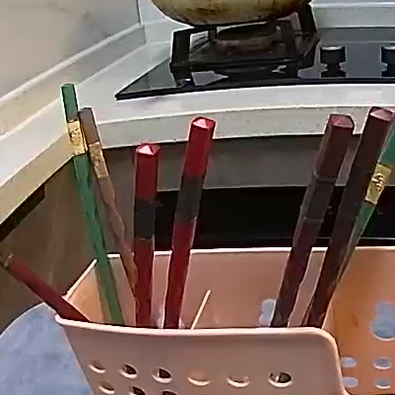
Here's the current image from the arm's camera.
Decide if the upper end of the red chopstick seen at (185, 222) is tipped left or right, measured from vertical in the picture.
right

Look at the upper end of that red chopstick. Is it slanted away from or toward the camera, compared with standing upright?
toward

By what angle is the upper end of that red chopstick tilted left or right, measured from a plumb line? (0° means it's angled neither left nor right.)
17 deg right

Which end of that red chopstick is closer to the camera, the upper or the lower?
upper

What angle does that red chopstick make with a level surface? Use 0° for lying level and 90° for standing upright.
68 deg

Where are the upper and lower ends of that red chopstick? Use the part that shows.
(204, 117) and (170, 328)

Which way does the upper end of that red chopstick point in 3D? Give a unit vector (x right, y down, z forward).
[0.13, -0.81, -0.57]

